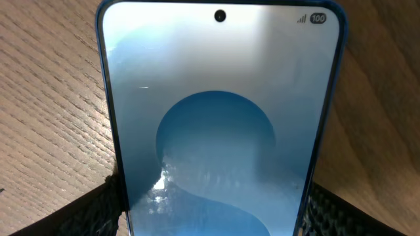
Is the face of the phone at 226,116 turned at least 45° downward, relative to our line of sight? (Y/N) N
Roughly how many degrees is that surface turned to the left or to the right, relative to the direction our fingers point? 1° to the left
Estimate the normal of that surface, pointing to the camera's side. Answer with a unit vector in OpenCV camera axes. [-0.03, 0.36, -0.93]
